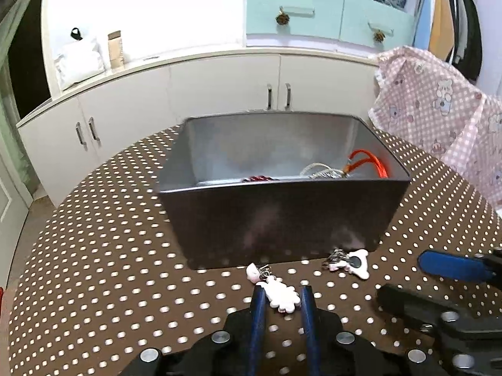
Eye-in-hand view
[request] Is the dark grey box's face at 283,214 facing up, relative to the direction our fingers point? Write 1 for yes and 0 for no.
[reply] 0
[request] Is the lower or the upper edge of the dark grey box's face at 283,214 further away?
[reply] the lower edge
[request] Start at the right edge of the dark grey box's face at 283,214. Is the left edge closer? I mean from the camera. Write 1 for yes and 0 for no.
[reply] 1
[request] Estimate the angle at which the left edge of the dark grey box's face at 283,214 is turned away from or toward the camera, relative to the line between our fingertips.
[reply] toward the camera by 10 degrees
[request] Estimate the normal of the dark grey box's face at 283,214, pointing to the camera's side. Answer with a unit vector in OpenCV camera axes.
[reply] (0.07, 0.62, -0.78)
